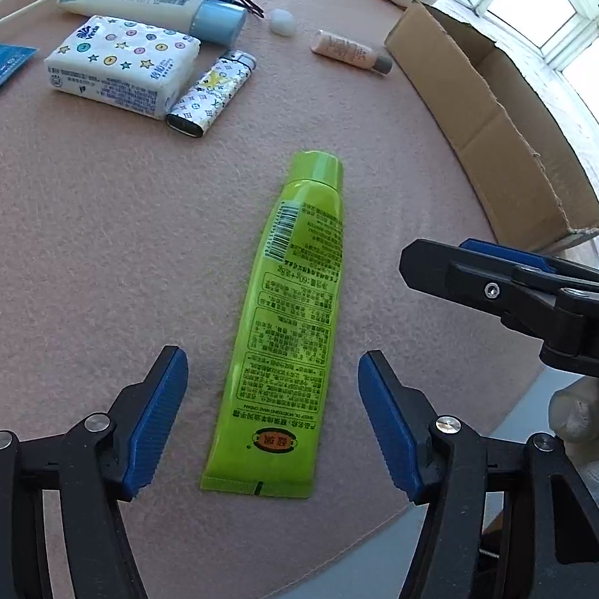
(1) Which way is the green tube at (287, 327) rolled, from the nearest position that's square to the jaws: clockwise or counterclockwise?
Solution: clockwise
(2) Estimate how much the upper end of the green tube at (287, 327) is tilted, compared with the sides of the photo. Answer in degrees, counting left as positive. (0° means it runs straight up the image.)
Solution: -11
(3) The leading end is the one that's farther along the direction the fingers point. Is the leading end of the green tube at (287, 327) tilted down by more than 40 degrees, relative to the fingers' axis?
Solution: no
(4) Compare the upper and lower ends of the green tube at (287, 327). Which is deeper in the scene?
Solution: upper
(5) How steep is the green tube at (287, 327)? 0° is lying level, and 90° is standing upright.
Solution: 6 degrees
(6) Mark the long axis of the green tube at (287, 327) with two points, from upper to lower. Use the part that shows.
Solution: (319, 151) and (251, 500)
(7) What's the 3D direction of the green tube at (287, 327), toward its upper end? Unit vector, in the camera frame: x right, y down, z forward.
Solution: x=0.17, y=-0.95, z=0.27
